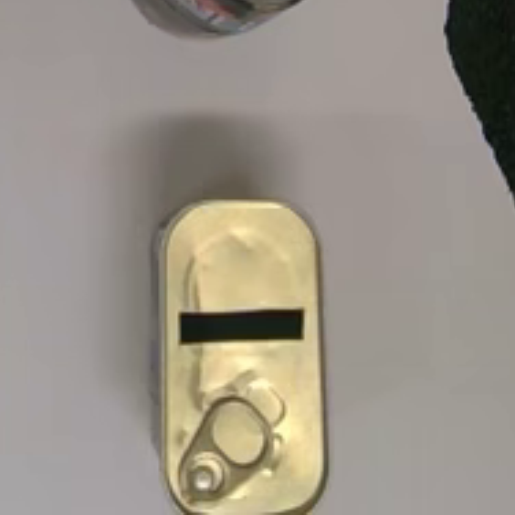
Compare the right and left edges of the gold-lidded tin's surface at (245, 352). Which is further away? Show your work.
Normal (right, down, forward): x=0.19, y=0.06, z=-0.98
Result: the right edge
